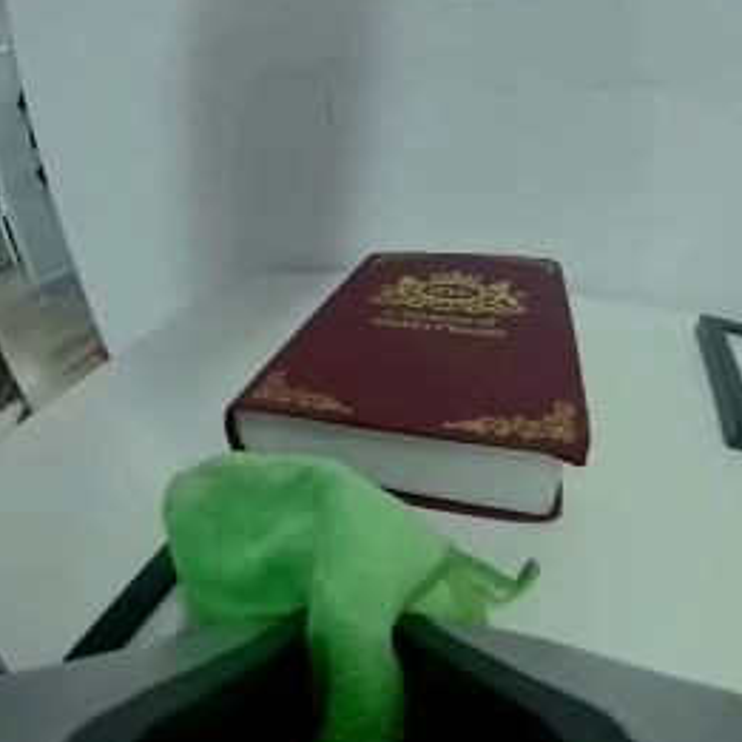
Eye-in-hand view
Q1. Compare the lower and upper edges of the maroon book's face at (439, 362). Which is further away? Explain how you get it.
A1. Normal (right, down, forward): [-0.09, -0.84, -0.53]
Result: upper

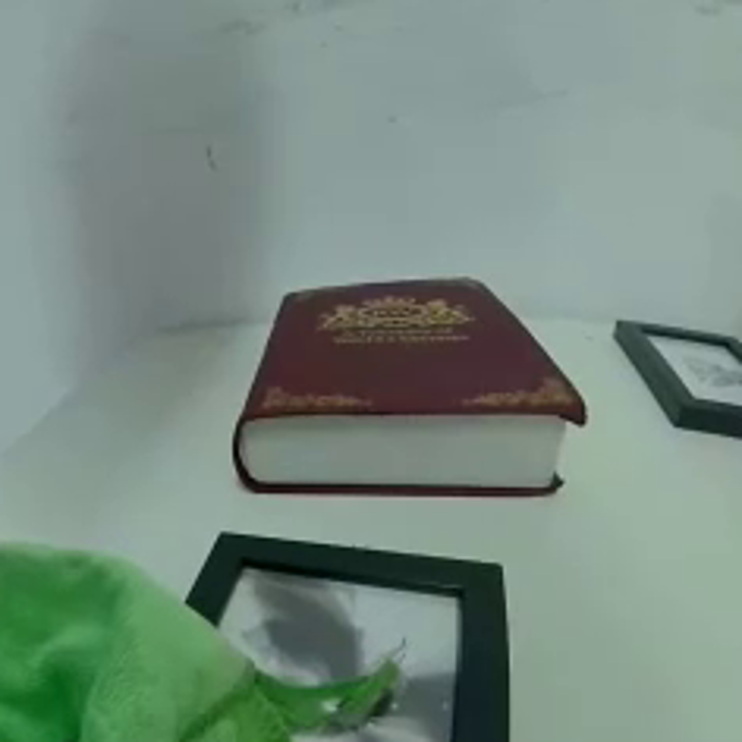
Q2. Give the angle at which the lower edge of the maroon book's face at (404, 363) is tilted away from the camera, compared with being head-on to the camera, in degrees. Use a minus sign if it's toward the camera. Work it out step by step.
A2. Normal (right, down, forward): [-0.03, -0.92, -0.40]
Result: -67

